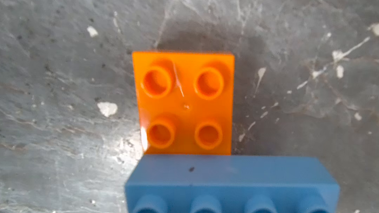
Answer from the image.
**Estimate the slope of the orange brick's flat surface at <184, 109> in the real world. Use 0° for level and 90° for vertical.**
2 degrees

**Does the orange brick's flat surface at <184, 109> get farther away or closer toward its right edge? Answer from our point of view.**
Closer

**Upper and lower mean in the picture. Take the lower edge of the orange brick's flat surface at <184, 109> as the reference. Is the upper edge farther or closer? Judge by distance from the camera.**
Closer

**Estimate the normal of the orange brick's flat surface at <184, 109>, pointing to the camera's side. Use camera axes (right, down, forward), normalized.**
[-0.16, 0.25, -0.95]

